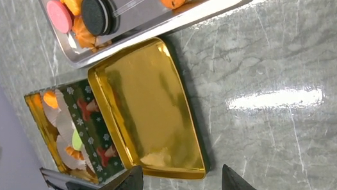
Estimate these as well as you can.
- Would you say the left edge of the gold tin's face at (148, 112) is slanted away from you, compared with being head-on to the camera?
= Yes.
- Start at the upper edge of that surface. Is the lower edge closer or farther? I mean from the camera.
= Farther.
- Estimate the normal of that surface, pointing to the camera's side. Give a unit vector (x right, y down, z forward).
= [-0.67, 0.29, -0.69]
